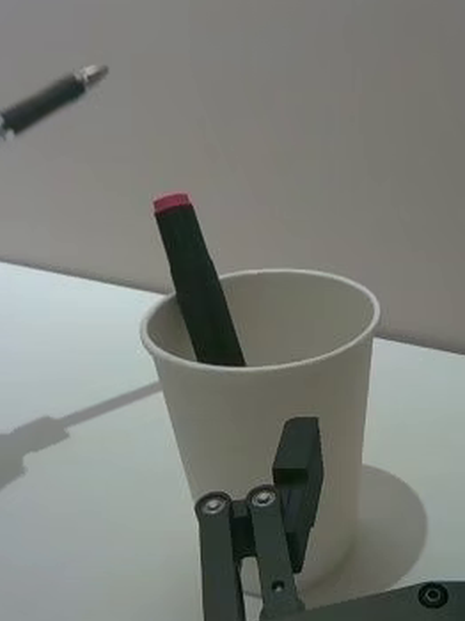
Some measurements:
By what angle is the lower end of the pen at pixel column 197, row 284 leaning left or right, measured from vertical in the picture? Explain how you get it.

Ends: lower column 223, row 373; upper column 171, row 193
Result: Right by 16 degrees.

